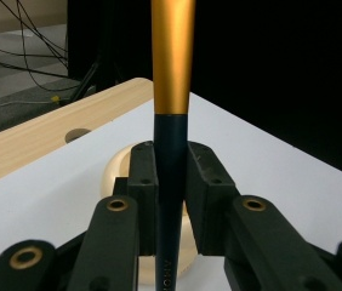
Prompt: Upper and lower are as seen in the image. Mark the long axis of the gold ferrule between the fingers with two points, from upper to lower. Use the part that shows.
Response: (176, 0) and (171, 113)

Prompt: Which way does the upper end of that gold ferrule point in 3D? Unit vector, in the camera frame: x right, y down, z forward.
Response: (0.04, -0.95, -0.31)

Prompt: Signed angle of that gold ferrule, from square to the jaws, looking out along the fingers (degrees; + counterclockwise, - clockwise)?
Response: -1

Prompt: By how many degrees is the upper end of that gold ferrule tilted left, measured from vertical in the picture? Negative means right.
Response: -2

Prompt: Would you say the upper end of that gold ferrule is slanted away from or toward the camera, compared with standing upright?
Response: Away.

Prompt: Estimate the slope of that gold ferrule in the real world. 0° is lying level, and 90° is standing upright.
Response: 66 degrees.

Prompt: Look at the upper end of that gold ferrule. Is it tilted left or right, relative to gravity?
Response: Left.

